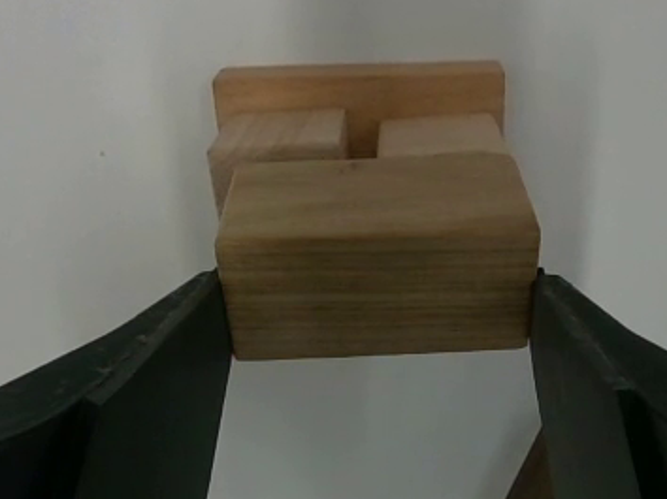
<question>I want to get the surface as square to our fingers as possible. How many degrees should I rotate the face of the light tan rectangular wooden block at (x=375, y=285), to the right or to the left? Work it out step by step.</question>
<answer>Normal (right, down, forward): x=-0.04, y=0.54, z=-0.84
Fingers: x=0.06, y=-0.81, z=0.59
Result: turn it to the left by 3°</answer>
